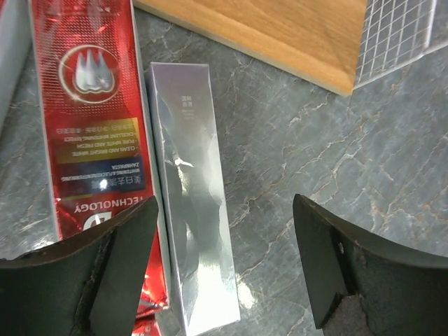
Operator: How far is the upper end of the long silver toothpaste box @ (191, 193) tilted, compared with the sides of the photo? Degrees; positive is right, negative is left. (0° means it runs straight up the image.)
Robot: -7
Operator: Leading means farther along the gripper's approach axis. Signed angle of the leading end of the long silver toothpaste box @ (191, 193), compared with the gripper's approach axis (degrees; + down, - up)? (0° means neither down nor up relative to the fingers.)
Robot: -38
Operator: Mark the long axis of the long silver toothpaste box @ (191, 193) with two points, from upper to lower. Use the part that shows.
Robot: (176, 61) and (208, 332)
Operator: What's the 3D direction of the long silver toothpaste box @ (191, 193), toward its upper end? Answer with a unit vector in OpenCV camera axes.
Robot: [-0.12, -0.99, 0.03]
